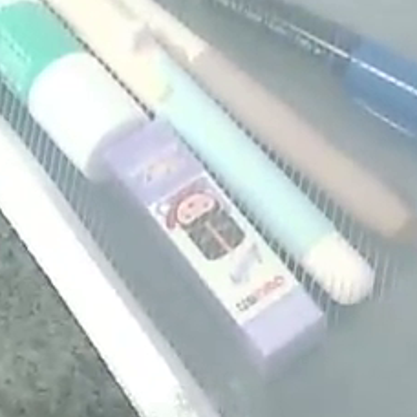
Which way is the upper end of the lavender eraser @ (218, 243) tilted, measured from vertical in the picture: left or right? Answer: left
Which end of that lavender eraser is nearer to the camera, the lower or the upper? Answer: the lower end
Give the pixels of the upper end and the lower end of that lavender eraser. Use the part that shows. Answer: (127, 130) and (303, 348)
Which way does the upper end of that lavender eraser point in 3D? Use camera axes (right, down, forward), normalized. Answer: (-0.59, -0.71, 0.39)
